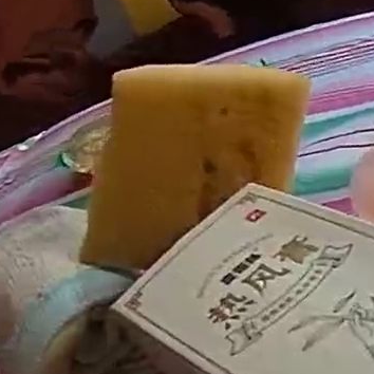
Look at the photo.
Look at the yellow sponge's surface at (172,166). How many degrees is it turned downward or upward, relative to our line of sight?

11 deg downward

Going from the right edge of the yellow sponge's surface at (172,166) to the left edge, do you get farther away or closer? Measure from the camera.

Farther away

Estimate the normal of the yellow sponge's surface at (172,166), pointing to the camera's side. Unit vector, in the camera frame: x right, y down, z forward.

(-0.20, 0.23, -0.95)

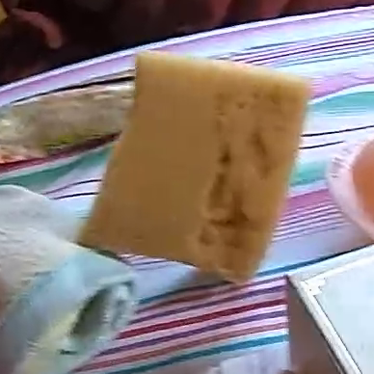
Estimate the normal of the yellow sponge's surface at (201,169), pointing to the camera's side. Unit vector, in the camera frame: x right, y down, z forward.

(0.18, 0.21, -0.96)

